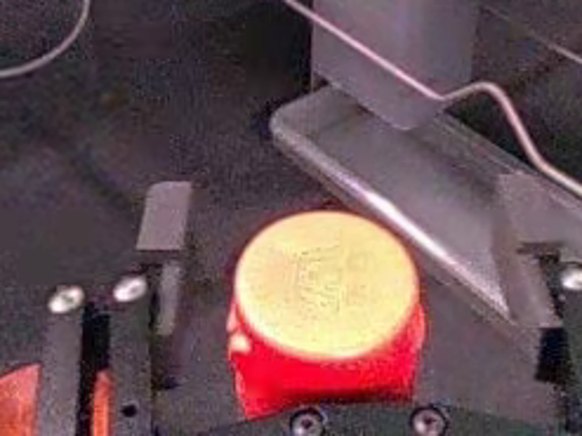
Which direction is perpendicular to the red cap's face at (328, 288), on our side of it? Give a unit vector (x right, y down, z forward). x=-0.03, y=-0.69, z=-0.73
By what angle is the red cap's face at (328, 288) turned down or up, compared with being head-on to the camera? up by 40 deg
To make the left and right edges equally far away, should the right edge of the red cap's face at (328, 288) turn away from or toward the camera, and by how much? turn it away from the camera by 1 deg
